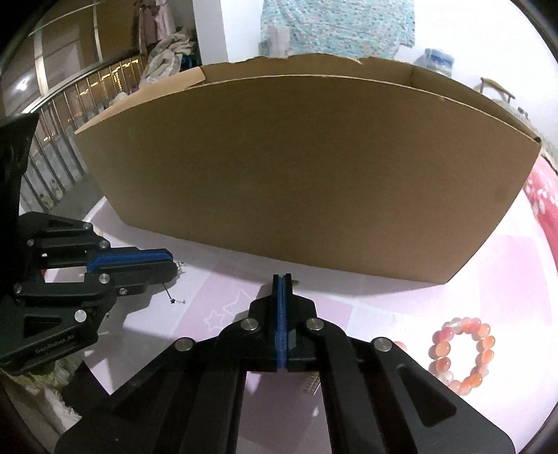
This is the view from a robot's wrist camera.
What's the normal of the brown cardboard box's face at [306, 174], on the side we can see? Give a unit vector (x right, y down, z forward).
(-0.29, 0.77, -0.57)
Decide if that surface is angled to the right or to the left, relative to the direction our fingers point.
Left.
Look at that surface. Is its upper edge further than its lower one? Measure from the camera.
Nope.
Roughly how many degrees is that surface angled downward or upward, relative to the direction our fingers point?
Down by 38°.
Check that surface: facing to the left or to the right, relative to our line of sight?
Left.
